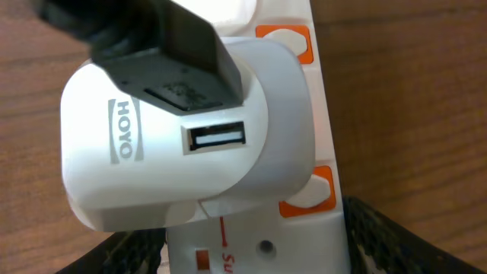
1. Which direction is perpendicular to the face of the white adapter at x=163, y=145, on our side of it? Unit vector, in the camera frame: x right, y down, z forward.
[-0.13, -0.05, -0.99]
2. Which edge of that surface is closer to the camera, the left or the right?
right
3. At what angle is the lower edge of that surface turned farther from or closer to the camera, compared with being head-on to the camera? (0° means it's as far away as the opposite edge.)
1° closer
